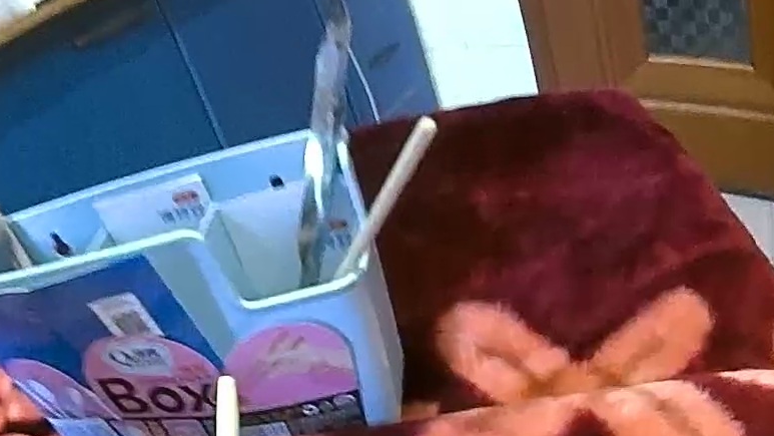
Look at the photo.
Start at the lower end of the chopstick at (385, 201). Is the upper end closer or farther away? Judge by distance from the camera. closer
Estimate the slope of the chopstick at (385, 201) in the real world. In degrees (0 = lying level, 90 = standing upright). 49 degrees
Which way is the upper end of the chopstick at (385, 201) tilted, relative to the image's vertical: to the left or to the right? right
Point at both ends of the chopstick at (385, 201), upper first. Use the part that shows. (431, 118) and (338, 284)
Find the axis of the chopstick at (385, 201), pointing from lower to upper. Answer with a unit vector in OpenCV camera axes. x=0.33, y=-0.55, z=-0.77
